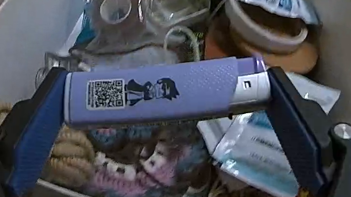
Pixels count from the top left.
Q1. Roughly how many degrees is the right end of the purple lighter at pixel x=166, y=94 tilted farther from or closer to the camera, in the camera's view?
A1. 5° farther

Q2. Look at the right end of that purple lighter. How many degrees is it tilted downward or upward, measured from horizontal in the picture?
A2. 6° up

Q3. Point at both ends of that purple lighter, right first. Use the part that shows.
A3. x=268, y=79 and x=63, y=100

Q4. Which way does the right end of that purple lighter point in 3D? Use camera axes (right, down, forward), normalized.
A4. [0.99, -0.11, 0.10]

